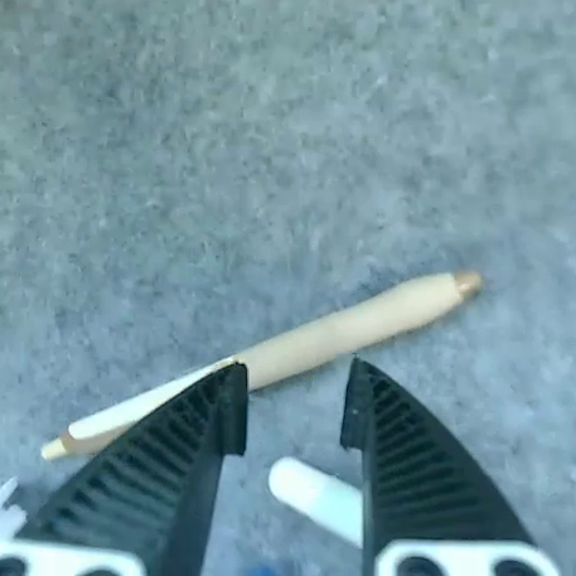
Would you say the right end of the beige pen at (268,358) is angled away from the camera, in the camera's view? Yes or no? no
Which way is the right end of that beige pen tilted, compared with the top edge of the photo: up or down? up
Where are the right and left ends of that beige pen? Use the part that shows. (483,280) and (37,443)
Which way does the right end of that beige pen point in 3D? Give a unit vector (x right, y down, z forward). [0.85, -0.35, -0.40]
